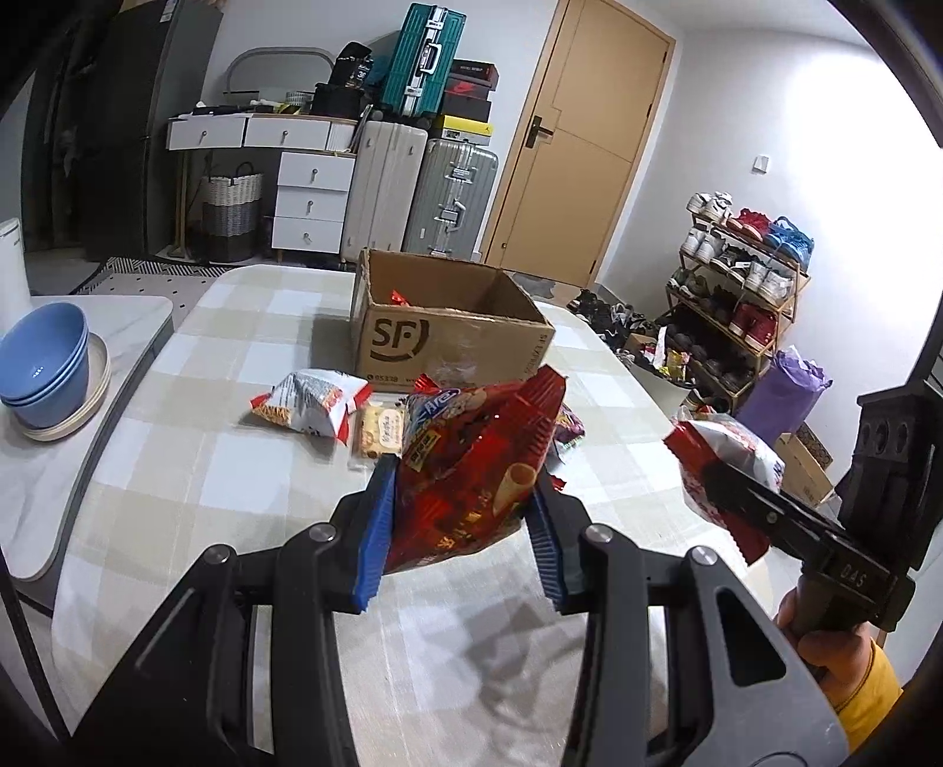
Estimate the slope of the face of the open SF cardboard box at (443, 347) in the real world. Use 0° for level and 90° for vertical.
90°
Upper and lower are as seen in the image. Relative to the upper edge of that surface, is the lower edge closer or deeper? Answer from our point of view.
Deeper
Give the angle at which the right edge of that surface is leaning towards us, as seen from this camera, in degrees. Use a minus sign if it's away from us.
-13
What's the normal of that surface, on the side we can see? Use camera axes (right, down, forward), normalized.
[0.25, 0.63, -0.74]
